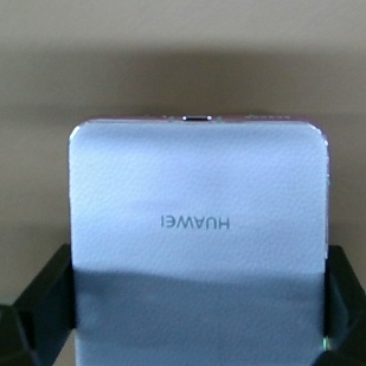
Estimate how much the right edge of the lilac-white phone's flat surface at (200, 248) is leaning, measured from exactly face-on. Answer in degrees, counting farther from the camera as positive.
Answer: -5
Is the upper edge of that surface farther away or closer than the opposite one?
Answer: Closer
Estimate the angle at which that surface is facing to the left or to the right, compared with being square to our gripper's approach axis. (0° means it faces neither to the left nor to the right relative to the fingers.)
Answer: Left by 1°
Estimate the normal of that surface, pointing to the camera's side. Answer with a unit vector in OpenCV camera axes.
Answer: [-0.12, 0.28, -0.95]
